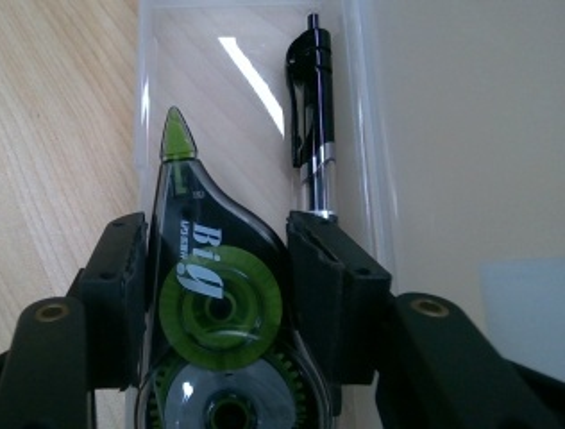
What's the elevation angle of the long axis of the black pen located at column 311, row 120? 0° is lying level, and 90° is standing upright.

4°.

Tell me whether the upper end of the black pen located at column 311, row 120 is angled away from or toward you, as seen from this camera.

Away.

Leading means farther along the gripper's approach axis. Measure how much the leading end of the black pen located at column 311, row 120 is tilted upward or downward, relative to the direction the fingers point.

Up by 64°.

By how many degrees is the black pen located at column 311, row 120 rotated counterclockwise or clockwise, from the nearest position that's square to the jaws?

0°.

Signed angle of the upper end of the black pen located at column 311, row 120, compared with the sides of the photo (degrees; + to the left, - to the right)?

3

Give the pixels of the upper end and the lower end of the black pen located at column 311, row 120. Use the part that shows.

column 306, row 14 and column 316, row 215

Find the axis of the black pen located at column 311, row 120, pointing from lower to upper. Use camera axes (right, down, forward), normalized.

x=-0.03, y=-0.99, z=0.14

